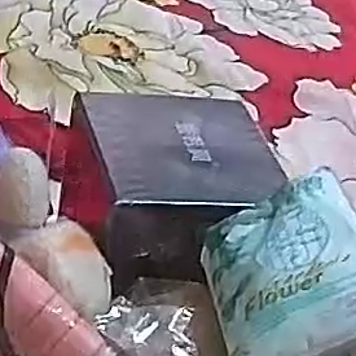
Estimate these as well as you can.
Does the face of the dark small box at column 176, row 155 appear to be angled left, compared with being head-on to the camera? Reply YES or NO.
NO
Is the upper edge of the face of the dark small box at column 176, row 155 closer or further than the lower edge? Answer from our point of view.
Further
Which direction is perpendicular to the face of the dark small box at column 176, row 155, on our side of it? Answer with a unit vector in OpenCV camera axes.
[0.21, -0.79, -0.57]
